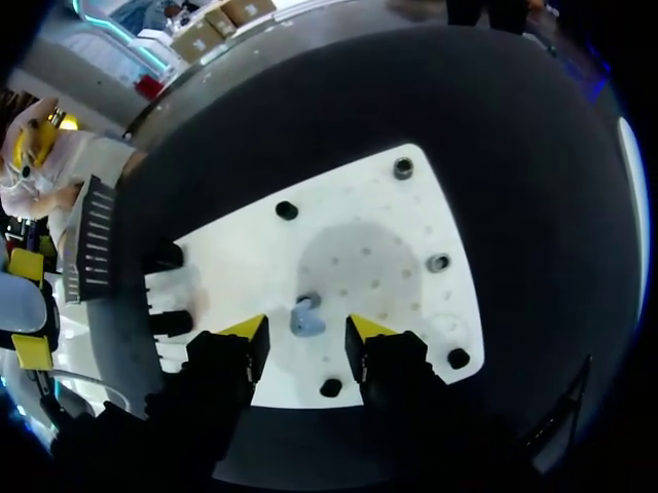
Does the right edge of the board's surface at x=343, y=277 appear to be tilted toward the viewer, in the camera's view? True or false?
True

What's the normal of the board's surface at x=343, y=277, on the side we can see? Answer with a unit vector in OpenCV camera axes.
x=-0.28, y=-0.13, z=-0.95

